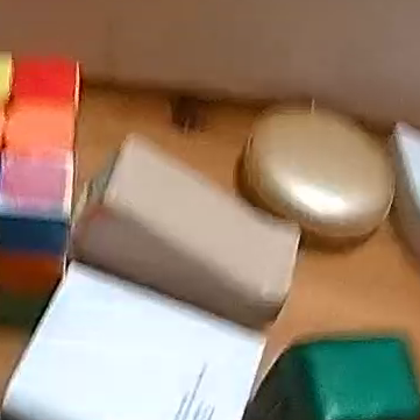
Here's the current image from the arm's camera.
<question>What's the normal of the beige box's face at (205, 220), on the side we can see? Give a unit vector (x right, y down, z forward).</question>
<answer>x=0.46, y=-0.46, z=-0.75</answer>
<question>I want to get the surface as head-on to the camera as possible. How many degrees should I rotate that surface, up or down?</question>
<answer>Turn it down by 31°.</answer>
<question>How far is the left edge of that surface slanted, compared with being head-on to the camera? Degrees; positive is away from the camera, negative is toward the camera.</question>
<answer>-31</answer>
